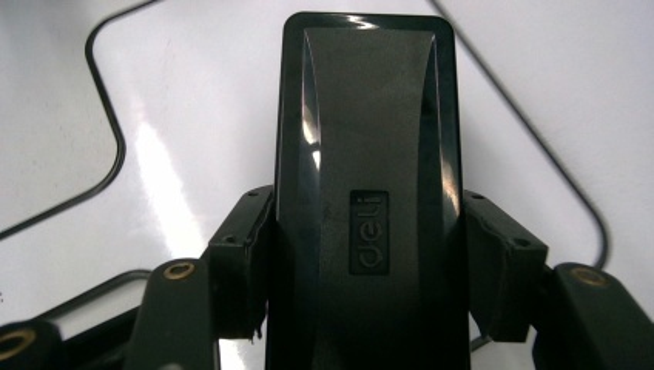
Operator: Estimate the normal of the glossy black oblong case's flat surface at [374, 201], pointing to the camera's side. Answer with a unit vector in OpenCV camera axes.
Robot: x=-0.02, y=-0.18, z=-0.98
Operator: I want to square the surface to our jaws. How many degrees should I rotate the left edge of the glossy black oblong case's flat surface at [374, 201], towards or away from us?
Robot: turn it towards us by 2 deg
